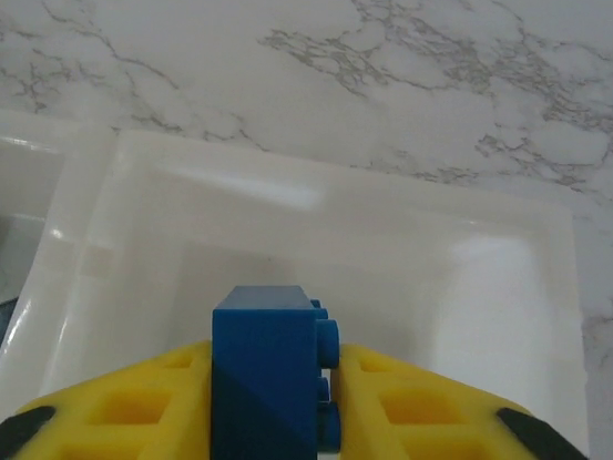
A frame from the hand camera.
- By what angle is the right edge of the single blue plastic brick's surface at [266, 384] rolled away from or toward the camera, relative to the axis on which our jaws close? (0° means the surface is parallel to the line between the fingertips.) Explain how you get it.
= Normal (right, down, forward): x=0.08, y=-0.06, z=-0.99
Line between the fingertips: x=1.00, y=0.00, z=0.06
Result: 1 deg away from the camera.
